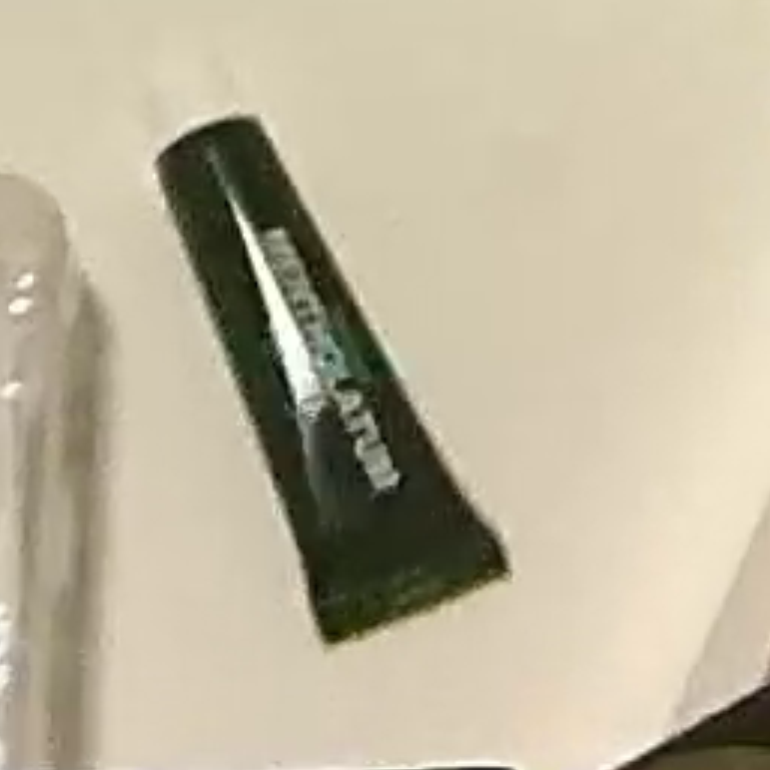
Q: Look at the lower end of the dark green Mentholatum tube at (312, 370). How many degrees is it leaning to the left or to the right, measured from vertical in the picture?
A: right by 25 degrees
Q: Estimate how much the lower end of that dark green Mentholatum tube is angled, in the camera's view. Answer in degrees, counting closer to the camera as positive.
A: 18
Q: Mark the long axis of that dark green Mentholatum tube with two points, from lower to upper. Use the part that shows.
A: (425, 611) and (198, 127)
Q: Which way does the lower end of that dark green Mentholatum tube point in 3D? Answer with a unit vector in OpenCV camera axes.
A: [0.41, 0.86, -0.29]
